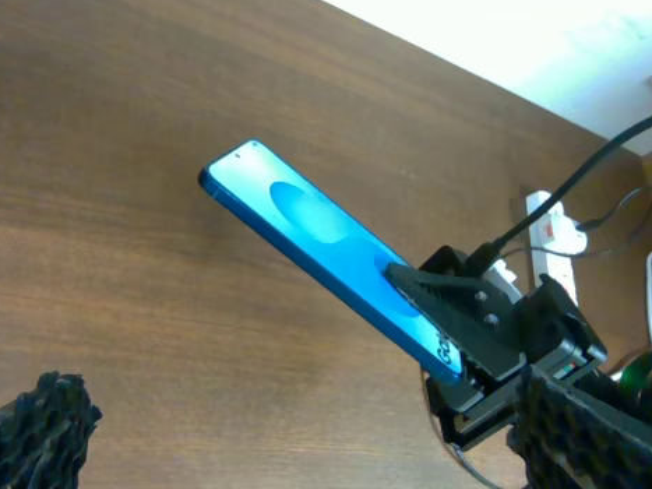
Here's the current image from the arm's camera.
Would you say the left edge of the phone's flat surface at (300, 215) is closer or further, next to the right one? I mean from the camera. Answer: closer
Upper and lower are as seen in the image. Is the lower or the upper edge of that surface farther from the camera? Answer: the upper edge
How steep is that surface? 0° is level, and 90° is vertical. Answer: 26°
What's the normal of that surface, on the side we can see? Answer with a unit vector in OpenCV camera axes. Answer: [0.60, -0.63, -0.49]
